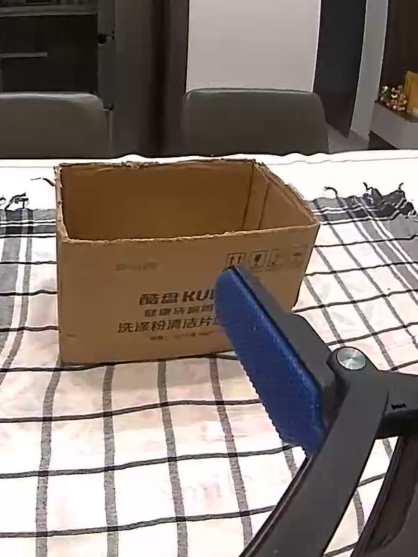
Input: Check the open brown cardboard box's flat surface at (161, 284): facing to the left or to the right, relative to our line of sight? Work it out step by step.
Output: Normal (right, down, forward): x=0.29, y=0.63, z=-0.72
Result: Right
